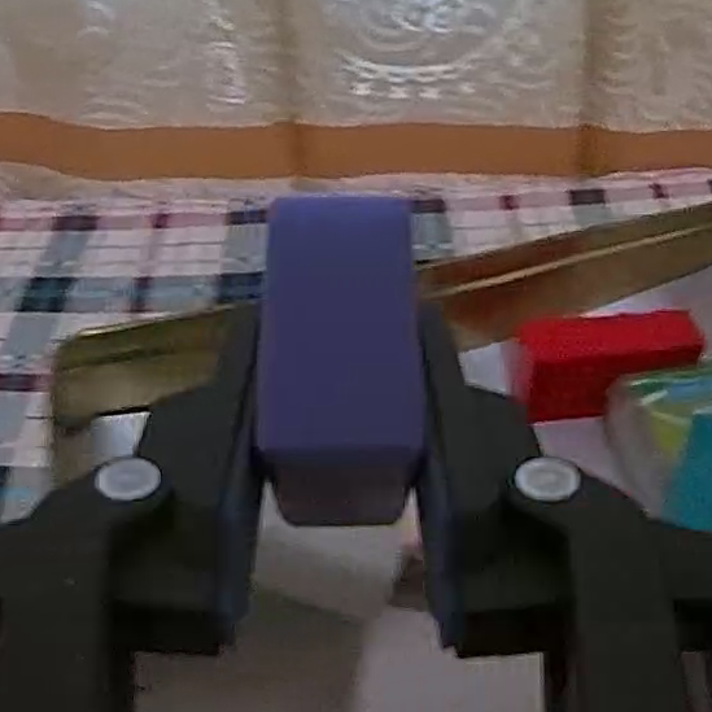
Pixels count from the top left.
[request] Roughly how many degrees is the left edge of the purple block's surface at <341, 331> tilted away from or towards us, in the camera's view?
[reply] towards us by 2°
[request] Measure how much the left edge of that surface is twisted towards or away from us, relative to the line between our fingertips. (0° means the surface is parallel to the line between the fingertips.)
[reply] towards us by 1°
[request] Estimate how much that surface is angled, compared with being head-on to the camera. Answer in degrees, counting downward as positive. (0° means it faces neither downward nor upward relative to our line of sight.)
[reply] -28
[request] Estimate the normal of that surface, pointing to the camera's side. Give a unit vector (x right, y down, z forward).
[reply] [0.04, -0.44, -0.90]
